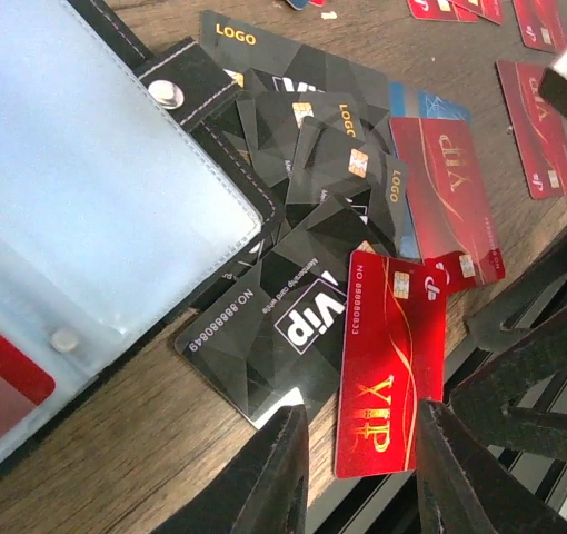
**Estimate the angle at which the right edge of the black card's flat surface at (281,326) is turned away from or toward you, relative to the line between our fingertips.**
Away from me by 33°.

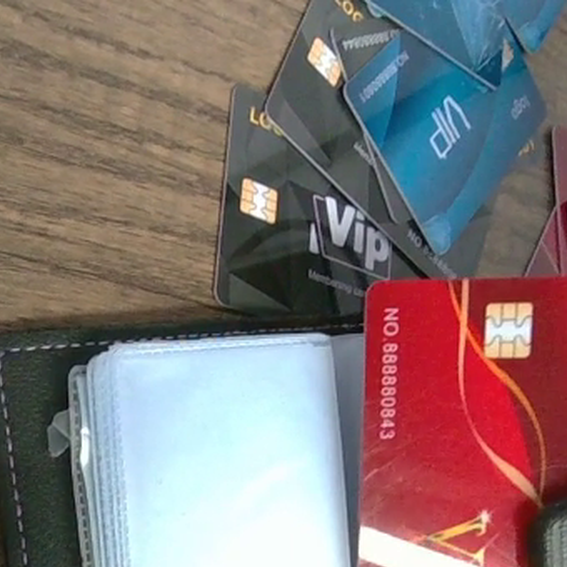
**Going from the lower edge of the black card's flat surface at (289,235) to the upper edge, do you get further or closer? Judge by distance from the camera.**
Further.

